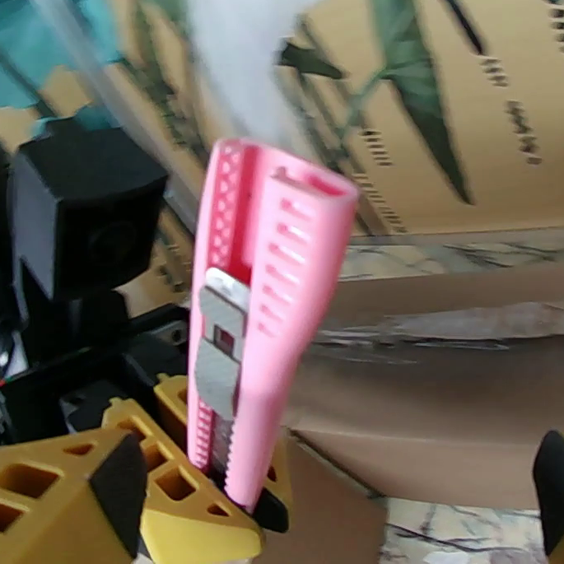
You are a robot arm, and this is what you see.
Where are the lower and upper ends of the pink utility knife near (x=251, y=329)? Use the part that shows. (x=216, y=504) and (x=291, y=149)
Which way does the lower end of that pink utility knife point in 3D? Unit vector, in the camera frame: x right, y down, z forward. x=-0.20, y=0.79, z=0.58
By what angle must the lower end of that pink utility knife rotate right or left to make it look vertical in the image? Turn it right by 12 degrees
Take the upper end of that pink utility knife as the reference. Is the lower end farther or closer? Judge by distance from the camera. Farther
